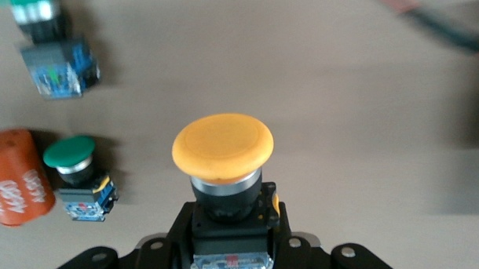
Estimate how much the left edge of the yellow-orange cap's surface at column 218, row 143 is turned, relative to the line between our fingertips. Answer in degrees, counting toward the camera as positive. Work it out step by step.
Normal (right, down, forward): x=-0.07, y=-0.77, z=-0.63
Line between the fingertips: x=1.00, y=-0.02, z=-0.05
Result: -1
